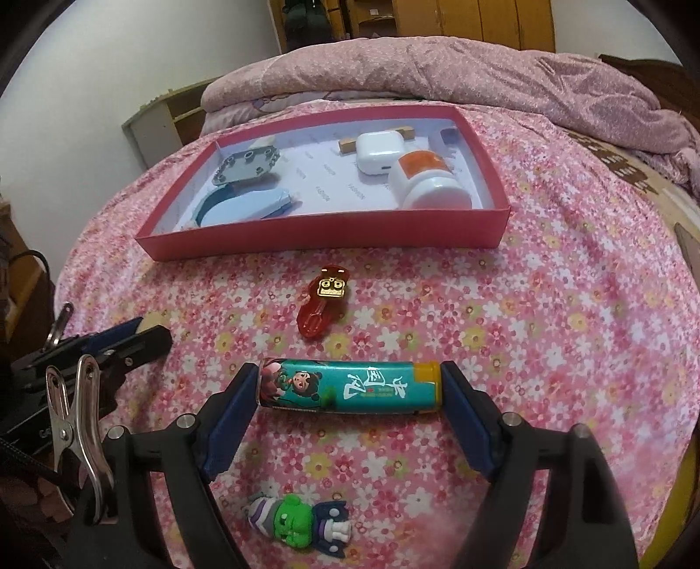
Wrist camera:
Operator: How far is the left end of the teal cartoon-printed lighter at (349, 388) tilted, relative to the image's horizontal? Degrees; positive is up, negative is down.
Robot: 1
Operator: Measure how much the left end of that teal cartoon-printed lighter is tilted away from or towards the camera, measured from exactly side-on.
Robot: away from the camera by 3 degrees
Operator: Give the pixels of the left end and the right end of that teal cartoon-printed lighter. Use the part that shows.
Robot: (258, 383) and (441, 385)
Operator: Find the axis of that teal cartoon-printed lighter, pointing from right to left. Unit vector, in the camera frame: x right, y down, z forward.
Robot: x=-1.00, y=0.00, z=0.04
